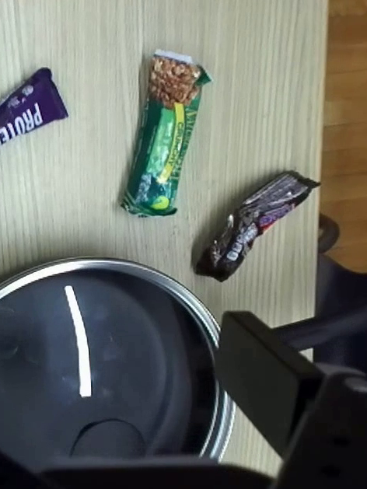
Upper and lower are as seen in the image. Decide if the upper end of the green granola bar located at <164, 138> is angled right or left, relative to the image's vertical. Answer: Right
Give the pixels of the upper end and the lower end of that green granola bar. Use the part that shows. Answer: <183, 53> and <147, 217>
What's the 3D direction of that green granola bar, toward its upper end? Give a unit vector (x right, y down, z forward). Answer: x=0.20, y=-0.98, z=-0.05
